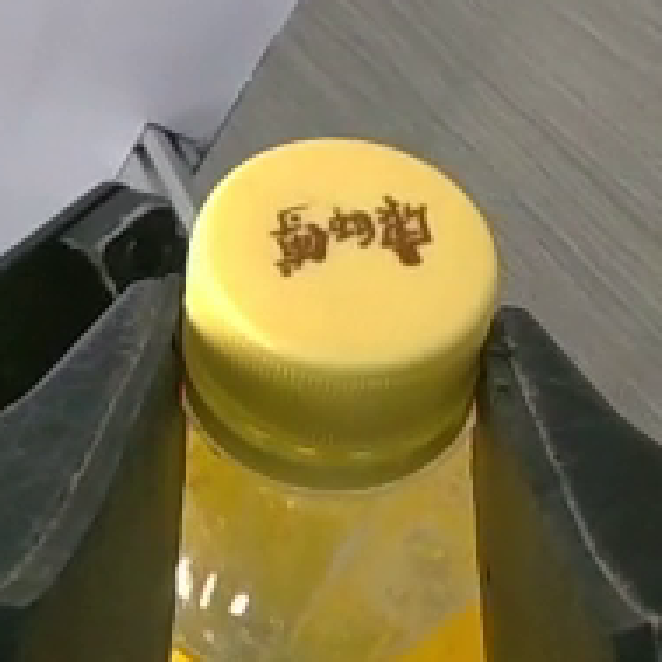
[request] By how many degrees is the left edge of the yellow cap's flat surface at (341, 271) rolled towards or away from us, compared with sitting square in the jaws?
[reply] Towards by 5 deg
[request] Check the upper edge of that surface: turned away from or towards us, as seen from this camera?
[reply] Away
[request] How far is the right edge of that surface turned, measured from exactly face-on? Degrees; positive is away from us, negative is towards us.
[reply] 6
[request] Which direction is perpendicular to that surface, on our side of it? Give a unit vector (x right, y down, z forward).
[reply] (0.08, -0.56, -0.83)
